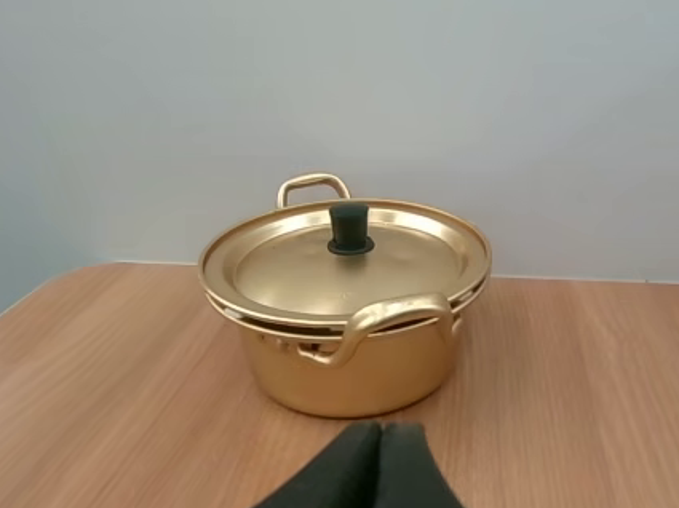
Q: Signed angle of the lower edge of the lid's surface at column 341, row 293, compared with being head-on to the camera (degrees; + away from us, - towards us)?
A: -63
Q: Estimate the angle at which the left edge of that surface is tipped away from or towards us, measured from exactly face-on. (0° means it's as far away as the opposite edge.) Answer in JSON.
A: {"direction": "away", "degrees": 7}
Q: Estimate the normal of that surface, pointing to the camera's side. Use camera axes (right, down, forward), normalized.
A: [-0.05, -0.91, -0.40]
